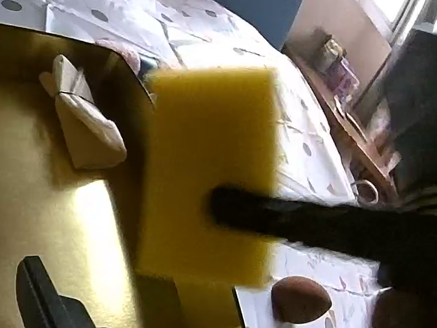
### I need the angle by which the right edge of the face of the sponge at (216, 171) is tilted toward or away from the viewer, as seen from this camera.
Toward by 13 degrees

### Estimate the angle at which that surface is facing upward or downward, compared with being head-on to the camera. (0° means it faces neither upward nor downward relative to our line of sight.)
Down by 9 degrees

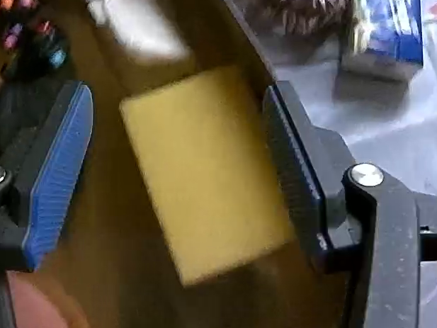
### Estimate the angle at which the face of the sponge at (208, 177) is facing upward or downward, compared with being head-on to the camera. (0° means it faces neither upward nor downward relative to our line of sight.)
Up by 10 degrees

